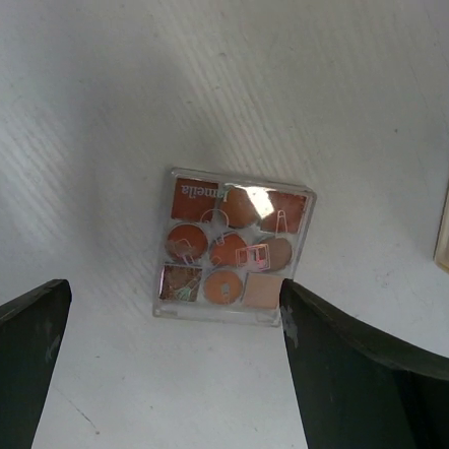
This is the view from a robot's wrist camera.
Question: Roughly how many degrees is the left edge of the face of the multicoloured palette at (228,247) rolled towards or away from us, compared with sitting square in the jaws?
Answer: 4 degrees towards us

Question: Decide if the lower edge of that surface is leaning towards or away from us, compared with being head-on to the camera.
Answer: away from us

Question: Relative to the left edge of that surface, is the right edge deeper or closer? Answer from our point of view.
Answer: deeper

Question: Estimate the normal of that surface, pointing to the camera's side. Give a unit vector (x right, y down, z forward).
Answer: (0.14, 0.31, -0.94)

